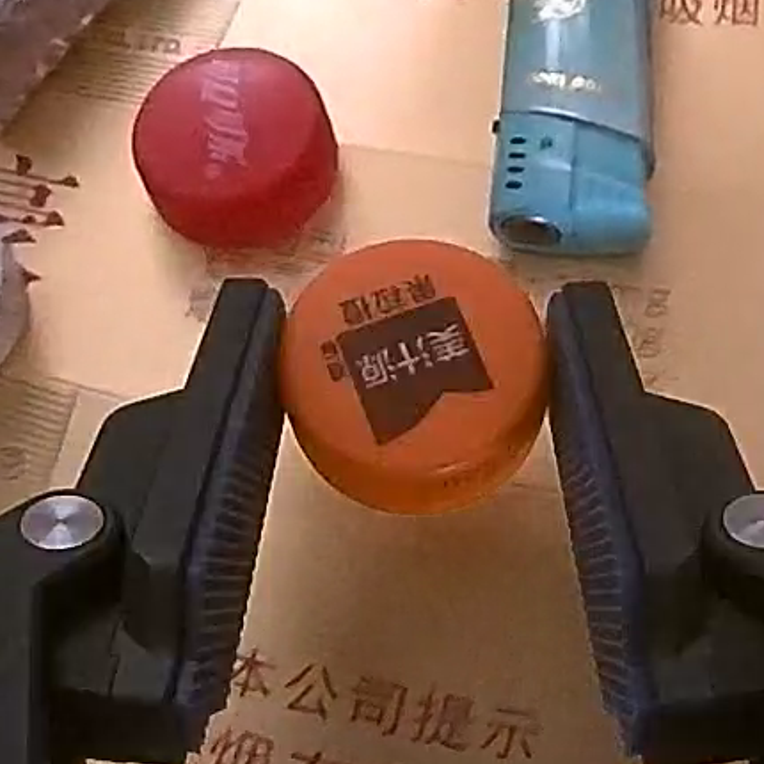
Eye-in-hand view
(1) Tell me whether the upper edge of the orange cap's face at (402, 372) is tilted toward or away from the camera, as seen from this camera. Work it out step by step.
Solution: Normal (right, down, forward): (-0.11, -0.33, -0.94)
Result: away from the camera
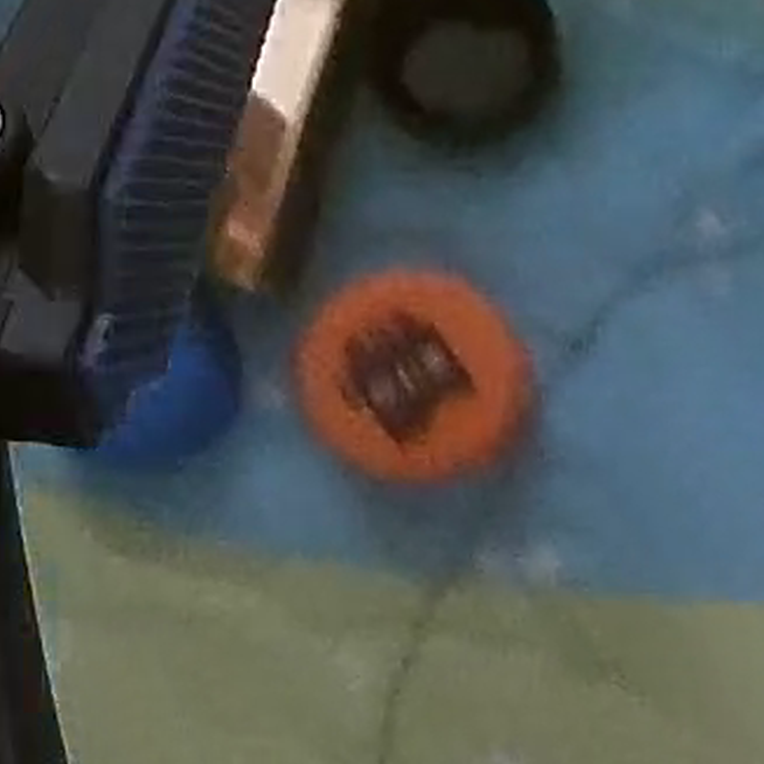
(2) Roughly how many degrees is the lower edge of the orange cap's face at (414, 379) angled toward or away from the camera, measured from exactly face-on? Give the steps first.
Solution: Normal (right, down, forward): (-0.22, -0.15, -0.96)
Result: 9° toward the camera
